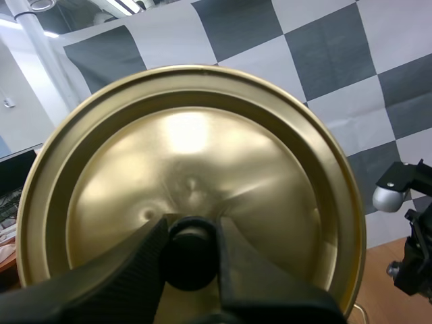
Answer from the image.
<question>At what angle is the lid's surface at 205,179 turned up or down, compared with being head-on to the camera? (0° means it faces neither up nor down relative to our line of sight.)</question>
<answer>2° up.</answer>
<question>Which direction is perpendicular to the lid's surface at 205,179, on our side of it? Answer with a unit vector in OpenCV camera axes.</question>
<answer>[0.01, -0.10, -0.99]</answer>
